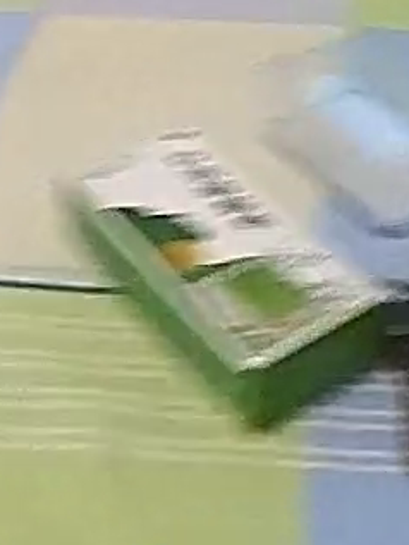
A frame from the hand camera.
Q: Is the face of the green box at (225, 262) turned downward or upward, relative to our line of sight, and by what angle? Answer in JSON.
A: {"direction": "up", "degrees": 44}
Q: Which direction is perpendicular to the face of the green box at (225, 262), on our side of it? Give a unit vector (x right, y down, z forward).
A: [-0.06, -0.69, -0.72]
